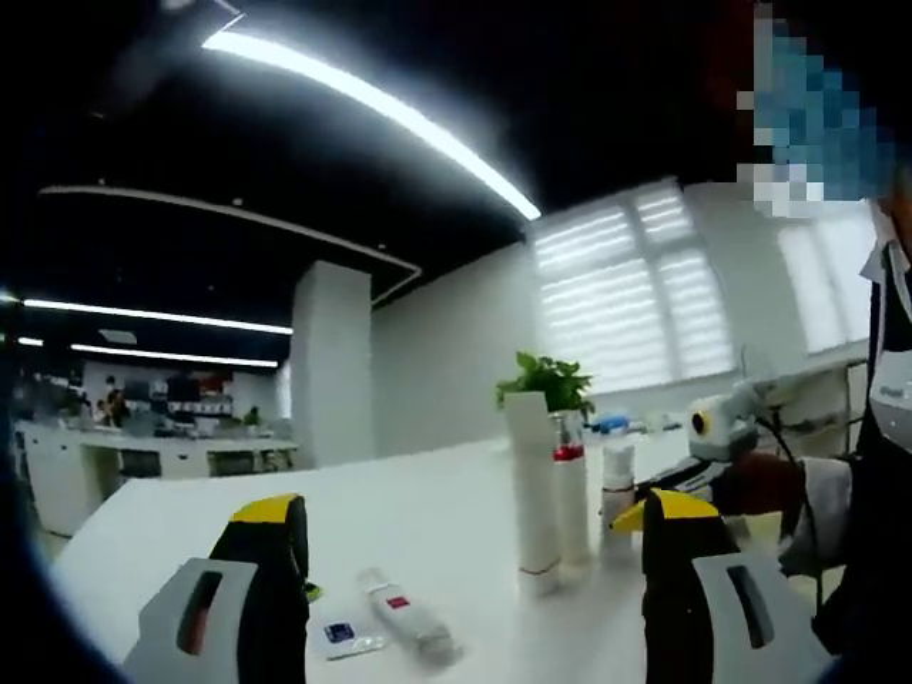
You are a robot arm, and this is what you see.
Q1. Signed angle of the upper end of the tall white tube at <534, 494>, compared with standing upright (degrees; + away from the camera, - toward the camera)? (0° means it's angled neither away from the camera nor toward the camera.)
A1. 2

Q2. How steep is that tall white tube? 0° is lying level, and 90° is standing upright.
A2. 88°

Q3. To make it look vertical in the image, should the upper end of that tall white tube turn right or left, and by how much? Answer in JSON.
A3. {"turn": "right", "degrees": 4}

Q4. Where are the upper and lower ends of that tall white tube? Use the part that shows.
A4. <526, 391> and <538, 595>

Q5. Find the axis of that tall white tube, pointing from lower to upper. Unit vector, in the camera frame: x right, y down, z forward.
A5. [-0.08, -0.96, 0.25]

